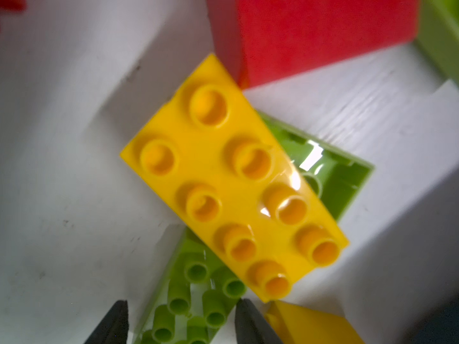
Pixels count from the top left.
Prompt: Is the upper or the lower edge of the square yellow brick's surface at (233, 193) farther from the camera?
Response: the lower edge

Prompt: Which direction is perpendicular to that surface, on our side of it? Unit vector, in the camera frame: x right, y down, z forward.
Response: x=0.19, y=0.27, z=-0.94

